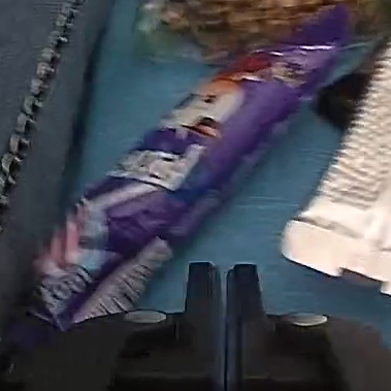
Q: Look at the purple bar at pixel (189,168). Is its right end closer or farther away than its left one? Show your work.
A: Ends: right (350,8); left (28,326)
Axis, left to right (right, down, forward): [0.61, -0.63, 0.48]
Result: Farther away.
